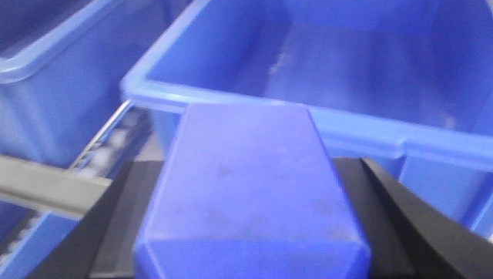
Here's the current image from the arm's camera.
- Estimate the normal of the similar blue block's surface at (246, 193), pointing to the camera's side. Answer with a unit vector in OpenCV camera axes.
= [-0.01, -0.87, -0.50]
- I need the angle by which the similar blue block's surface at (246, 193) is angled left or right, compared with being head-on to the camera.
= 1° left
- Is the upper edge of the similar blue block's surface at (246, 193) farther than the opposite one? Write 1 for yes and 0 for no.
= 1
